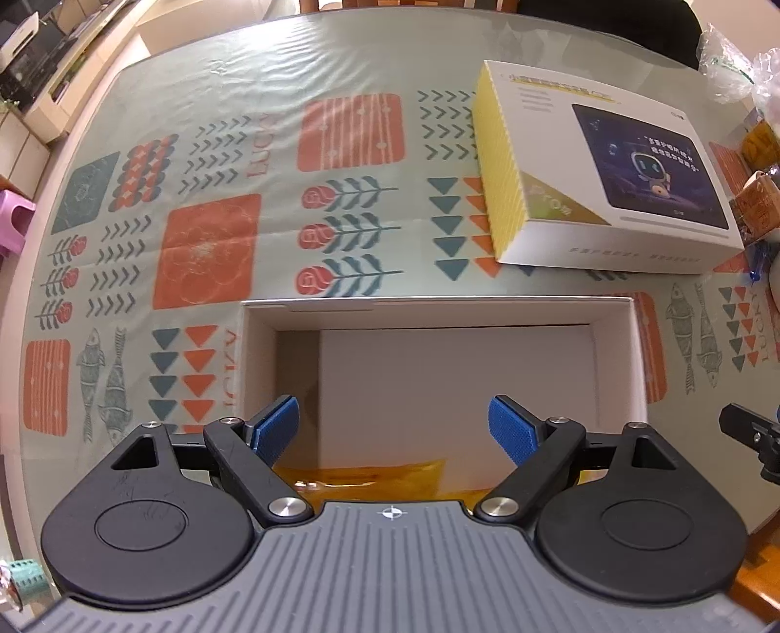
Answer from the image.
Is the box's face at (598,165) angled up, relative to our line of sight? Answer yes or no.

Yes

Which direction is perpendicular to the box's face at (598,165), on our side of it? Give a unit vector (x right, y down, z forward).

[0.00, -0.26, -0.97]

